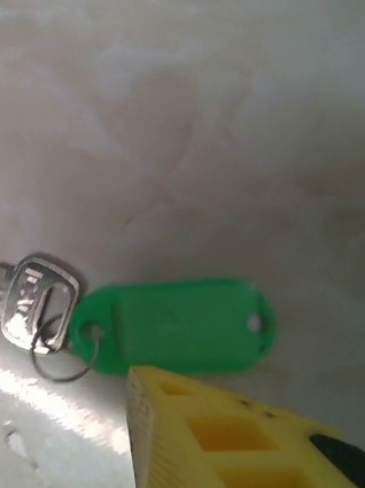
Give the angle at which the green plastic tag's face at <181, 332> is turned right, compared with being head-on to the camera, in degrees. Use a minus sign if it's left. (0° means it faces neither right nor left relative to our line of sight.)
-4
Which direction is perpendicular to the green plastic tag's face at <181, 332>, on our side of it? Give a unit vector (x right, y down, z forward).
(-0.05, 0.04, -1.00)
